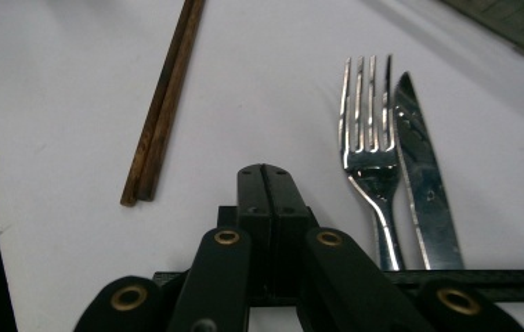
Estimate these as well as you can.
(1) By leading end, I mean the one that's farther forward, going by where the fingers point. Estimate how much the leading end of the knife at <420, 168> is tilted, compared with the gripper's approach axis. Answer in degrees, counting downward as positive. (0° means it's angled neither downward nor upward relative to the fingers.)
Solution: -44
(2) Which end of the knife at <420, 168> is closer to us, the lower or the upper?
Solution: Lower
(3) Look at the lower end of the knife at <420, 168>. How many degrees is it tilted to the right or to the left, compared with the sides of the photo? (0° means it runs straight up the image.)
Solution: 12° right
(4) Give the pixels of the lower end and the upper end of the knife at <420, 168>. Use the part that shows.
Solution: <442, 269> and <399, 74>
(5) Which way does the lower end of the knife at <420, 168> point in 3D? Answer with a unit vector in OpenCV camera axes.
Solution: (-0.05, 0.88, -0.48)
